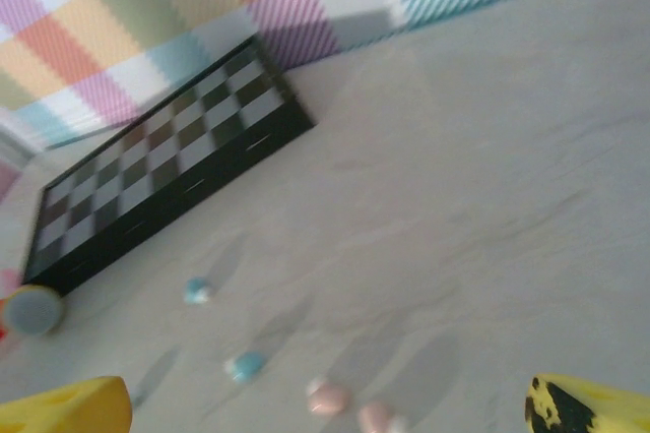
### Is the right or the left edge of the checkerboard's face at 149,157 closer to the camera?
The right edge

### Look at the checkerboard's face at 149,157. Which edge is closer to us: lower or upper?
The lower edge

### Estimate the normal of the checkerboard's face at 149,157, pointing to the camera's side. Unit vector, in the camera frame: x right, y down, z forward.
(-0.42, -0.57, -0.71)

